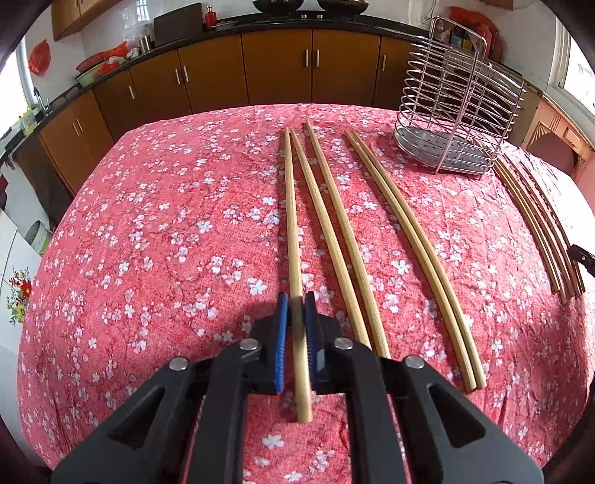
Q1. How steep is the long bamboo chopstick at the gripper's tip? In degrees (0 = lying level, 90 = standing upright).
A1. 0 degrees.

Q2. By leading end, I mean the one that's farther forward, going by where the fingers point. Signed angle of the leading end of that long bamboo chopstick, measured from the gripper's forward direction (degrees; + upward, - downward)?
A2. 40

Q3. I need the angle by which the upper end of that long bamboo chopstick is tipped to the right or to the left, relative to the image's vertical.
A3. To the left by 4 degrees.

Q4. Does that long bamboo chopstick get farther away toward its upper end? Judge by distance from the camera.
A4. Yes.

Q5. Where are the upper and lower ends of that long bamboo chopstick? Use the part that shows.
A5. (286, 128) and (305, 422)

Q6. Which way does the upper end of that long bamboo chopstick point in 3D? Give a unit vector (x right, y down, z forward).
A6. [-0.06, -0.82, 0.57]

